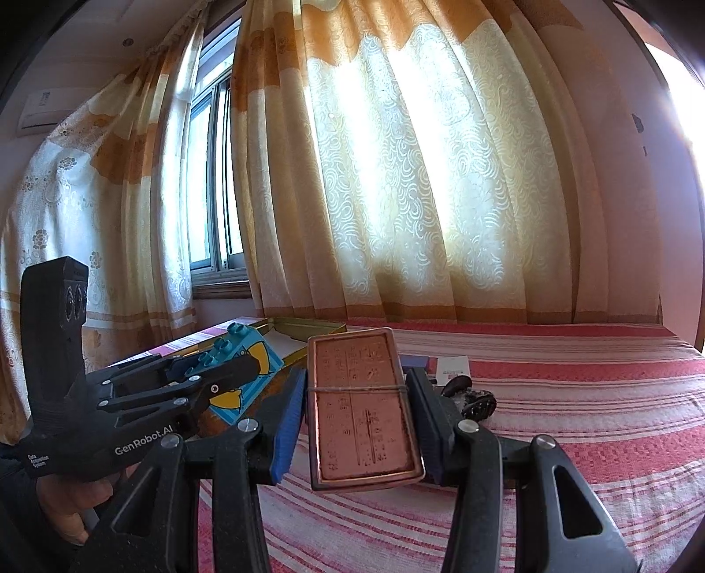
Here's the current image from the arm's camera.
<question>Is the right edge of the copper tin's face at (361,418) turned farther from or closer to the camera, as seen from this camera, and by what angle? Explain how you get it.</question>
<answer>Normal (right, down, forward): (-0.09, -0.78, -0.62)
Result: 4 degrees closer</answer>
